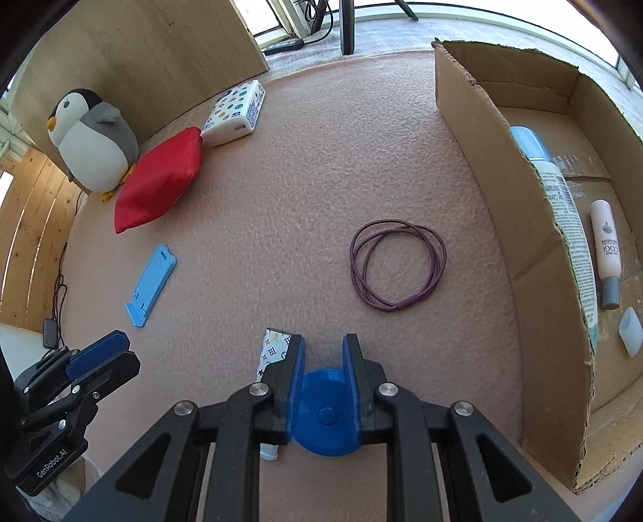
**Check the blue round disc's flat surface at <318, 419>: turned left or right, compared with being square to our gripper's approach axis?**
Left.

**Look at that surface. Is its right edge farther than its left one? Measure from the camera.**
Nope.

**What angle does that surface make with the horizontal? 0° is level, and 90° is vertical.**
3°.

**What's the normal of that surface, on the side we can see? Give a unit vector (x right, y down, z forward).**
x=-0.25, y=-0.29, z=-0.92

